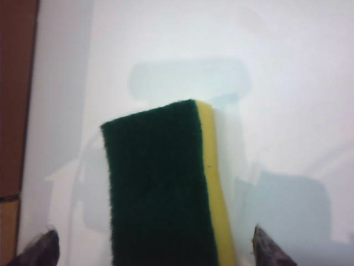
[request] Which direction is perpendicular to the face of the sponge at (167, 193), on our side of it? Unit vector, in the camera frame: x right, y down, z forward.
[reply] x=-0.46, y=-0.07, z=-0.88
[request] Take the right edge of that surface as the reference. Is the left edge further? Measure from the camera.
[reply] Yes.
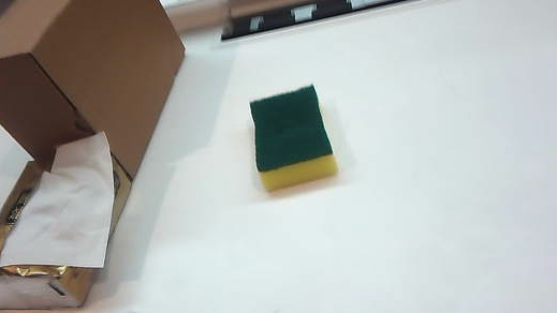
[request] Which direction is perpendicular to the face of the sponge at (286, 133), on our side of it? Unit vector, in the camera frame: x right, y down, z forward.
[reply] x=-0.25, y=-0.67, z=-0.70
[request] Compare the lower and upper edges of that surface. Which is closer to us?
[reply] Lower.
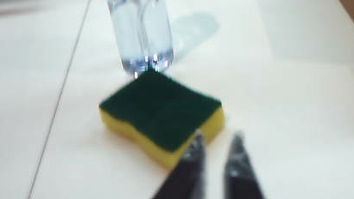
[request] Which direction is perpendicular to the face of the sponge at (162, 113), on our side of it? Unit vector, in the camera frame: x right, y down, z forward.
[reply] x=-0.16, y=-0.71, z=-0.69
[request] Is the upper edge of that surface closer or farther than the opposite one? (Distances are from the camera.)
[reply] Farther.
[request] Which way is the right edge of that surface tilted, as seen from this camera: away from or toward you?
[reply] Toward.
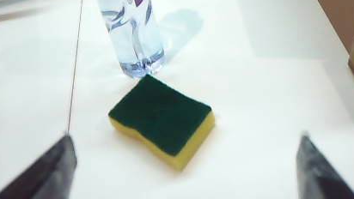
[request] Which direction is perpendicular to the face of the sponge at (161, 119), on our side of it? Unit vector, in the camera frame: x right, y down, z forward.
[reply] x=-0.18, y=-0.58, z=-0.80
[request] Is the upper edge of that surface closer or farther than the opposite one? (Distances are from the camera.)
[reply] Farther.
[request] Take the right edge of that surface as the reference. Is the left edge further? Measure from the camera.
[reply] Yes.
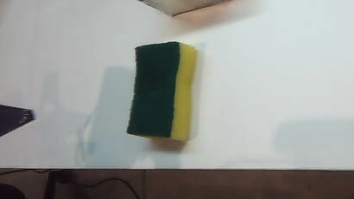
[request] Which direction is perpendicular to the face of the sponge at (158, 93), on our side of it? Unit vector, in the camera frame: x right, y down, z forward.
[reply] x=-0.75, y=-0.15, z=-0.65
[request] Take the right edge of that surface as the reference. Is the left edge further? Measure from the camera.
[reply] Yes.
